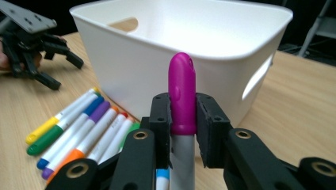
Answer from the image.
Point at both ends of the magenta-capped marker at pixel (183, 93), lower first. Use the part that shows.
(186, 135) and (180, 52)
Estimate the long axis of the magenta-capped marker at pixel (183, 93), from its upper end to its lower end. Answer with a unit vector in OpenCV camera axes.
x=0.05, y=0.95, z=-0.32
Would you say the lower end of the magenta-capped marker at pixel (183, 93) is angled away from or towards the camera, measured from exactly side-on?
Towards
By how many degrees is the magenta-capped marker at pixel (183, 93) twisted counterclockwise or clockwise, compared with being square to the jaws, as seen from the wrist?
3° counterclockwise
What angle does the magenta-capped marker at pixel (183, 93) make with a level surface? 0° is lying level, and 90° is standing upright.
32°
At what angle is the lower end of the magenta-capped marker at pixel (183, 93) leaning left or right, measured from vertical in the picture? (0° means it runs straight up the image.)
5° right
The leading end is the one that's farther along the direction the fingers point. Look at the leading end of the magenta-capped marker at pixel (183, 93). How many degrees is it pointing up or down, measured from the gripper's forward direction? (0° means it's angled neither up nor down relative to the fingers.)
54° up
